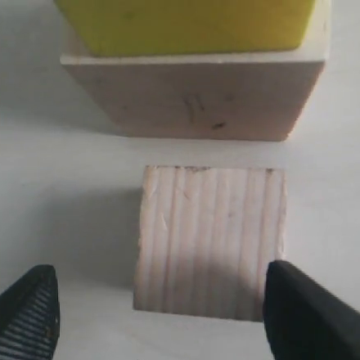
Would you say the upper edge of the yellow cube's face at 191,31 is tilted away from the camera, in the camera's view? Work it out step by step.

Normal (right, down, forward): (-0.04, 0.98, -0.19)
Result: No.

